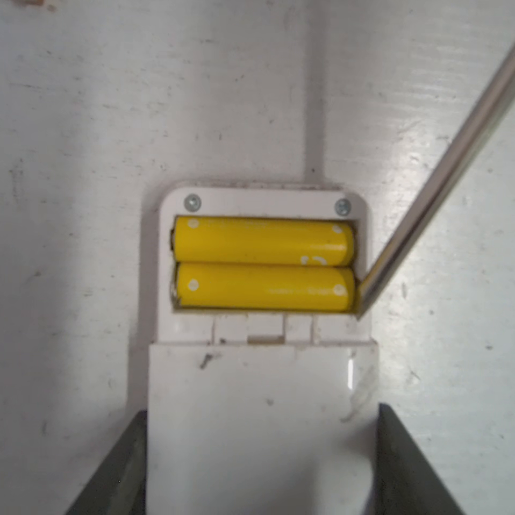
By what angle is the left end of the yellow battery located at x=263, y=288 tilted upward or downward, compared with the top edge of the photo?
up by 3 degrees

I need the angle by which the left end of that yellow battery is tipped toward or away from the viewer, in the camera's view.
toward by 4 degrees

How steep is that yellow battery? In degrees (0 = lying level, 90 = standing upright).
3 degrees

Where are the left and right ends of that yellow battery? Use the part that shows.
x=175, y=284 and x=355, y=293

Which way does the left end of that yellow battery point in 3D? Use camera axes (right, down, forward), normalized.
x=-1.00, y=-0.04, z=-0.04

